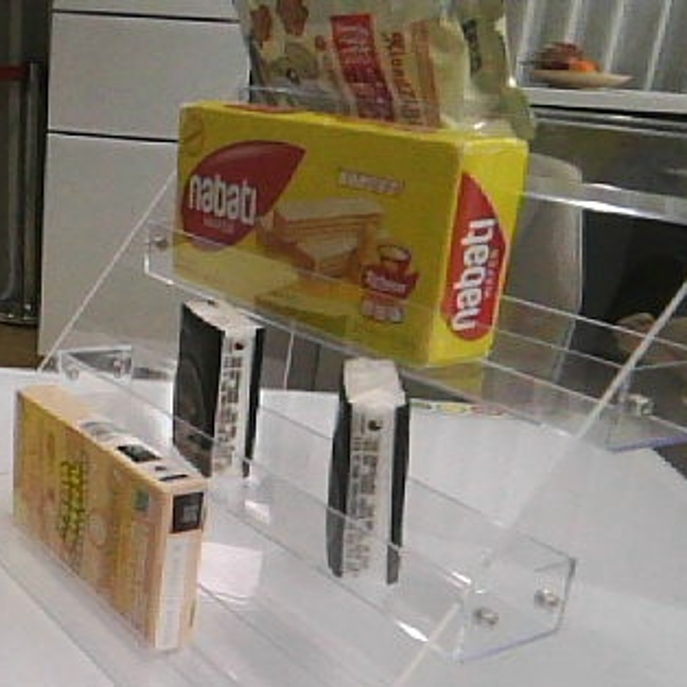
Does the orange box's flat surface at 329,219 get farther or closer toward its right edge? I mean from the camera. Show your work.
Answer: Normal (right, down, forward): x=-0.74, y=0.10, z=-0.66
Result: closer
